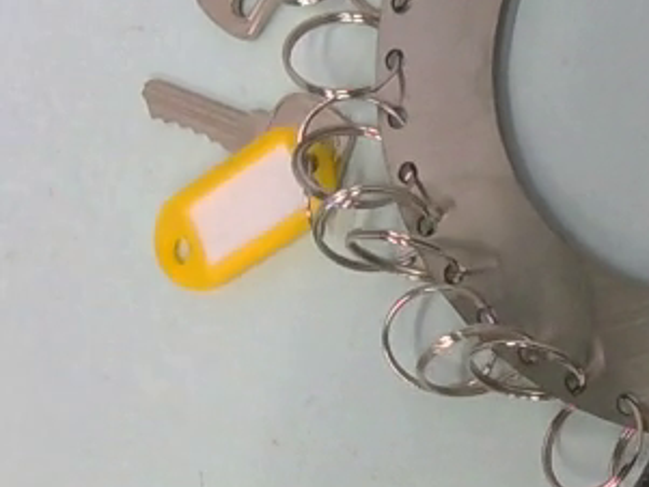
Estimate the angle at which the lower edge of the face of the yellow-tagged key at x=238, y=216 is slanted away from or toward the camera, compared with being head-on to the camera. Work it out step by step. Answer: Normal (right, down, forward): [-0.51, -0.07, -0.86]
Result: toward the camera by 6°
